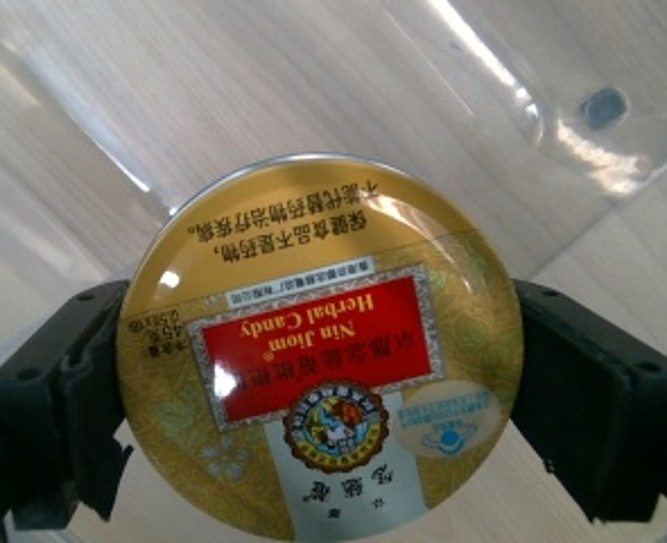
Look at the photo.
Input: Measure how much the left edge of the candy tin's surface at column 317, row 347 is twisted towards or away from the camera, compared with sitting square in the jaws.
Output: 0°
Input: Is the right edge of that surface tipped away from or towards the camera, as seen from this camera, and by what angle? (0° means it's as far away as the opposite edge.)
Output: 6° away
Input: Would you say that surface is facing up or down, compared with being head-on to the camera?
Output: Down
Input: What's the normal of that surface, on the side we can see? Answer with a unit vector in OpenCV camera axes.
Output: (0.13, 0.15, -0.98)
